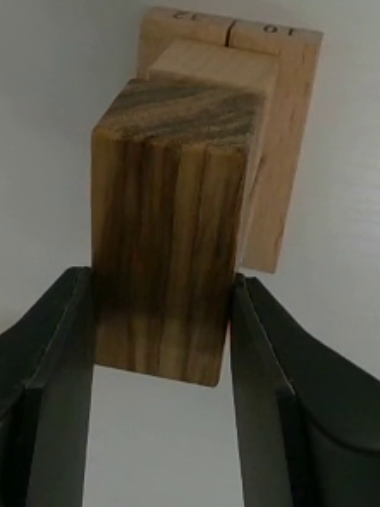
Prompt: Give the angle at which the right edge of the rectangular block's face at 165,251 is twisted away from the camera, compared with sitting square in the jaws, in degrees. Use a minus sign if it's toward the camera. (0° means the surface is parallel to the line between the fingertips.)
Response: -13

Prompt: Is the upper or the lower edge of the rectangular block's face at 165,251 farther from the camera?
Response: The lower edge.

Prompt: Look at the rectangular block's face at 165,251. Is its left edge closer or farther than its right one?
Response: Farther.

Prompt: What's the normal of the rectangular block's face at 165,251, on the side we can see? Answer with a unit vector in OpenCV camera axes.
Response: [-0.20, 0.54, -0.82]

